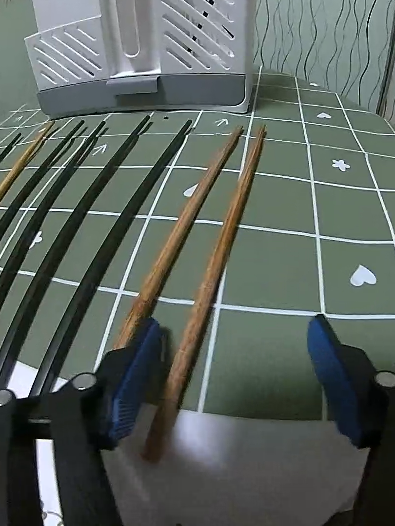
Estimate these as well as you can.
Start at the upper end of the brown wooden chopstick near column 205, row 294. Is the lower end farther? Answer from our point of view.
no
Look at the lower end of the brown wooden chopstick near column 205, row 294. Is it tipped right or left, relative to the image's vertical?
left
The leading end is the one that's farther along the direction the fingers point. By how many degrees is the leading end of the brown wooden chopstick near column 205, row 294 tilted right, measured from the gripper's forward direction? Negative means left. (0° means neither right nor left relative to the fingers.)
17
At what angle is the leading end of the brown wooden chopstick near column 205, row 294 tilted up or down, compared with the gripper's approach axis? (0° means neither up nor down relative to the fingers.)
37 degrees up
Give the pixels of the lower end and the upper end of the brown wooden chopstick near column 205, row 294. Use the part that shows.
column 150, row 461 and column 264, row 126
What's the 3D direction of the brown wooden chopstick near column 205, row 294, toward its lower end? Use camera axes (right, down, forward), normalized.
[-0.31, 0.78, -0.54]
